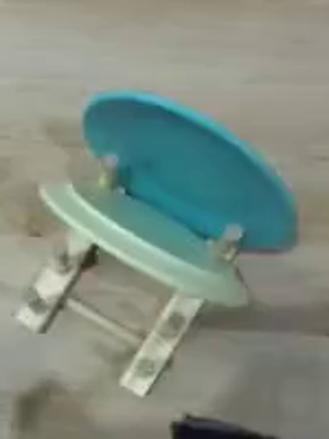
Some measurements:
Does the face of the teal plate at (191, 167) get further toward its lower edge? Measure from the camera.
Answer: Yes.
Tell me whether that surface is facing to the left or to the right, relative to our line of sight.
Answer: Left.
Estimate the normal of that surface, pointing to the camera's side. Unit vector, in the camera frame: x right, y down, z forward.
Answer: [-0.49, 0.76, -0.42]
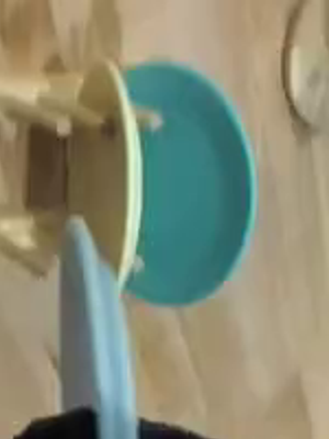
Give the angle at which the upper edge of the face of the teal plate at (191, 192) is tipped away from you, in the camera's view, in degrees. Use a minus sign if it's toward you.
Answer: -8
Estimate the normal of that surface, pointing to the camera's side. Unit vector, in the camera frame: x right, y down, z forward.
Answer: [-0.63, 0.13, -0.76]
